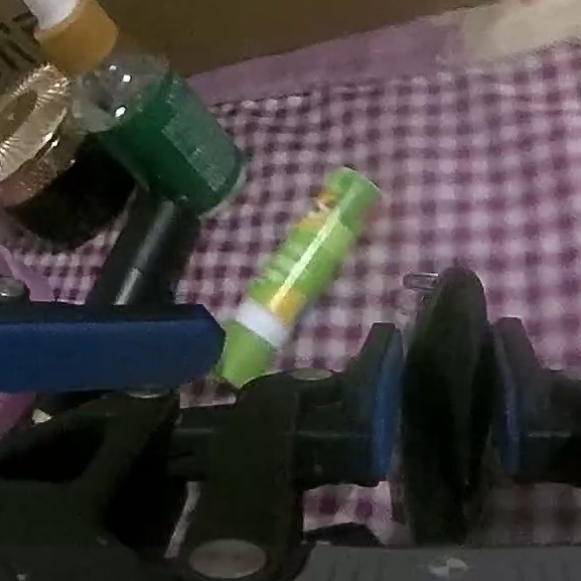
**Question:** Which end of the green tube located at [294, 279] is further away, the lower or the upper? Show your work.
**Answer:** Ends: upper [362, 174]; lower [227, 384]
Axis, lower to upper (right, down, forward): (0.54, -0.83, 0.15)
Result: The upper end.

